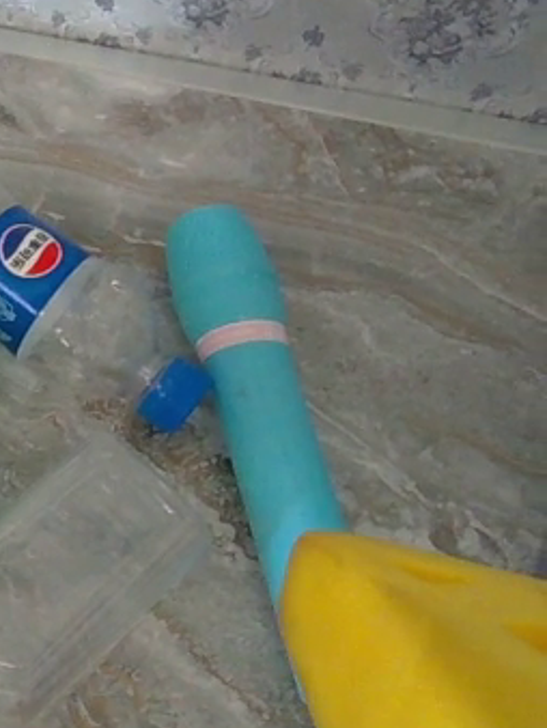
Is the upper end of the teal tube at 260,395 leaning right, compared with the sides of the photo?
nope
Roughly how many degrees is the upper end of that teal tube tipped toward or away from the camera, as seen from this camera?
away by 17°
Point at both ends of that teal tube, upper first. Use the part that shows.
204,207 and 322,605
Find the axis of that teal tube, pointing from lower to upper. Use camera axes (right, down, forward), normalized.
[-0.24, -0.92, 0.31]
